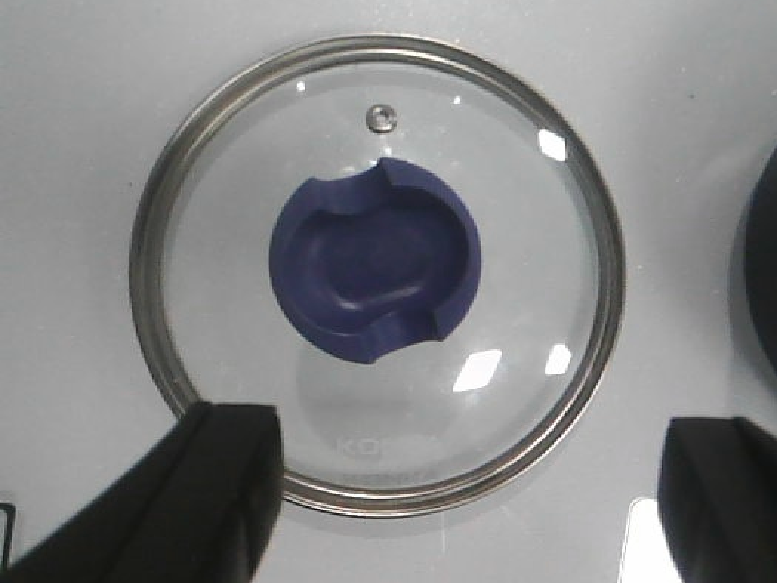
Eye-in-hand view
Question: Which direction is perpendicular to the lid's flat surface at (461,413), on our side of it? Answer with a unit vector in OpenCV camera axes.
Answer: [-0.04, -0.05, -1.00]

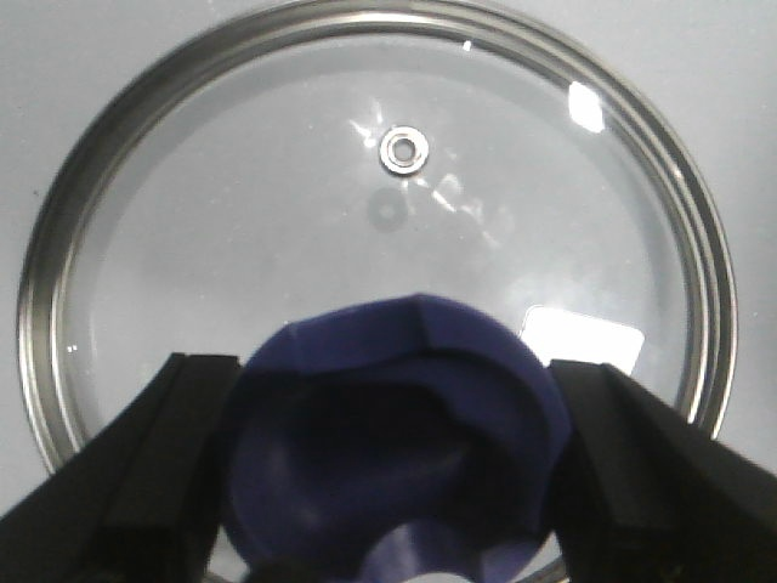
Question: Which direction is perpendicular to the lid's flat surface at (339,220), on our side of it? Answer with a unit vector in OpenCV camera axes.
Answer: [0.04, 0.28, -0.96]

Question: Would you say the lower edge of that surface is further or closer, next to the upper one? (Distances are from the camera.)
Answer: further

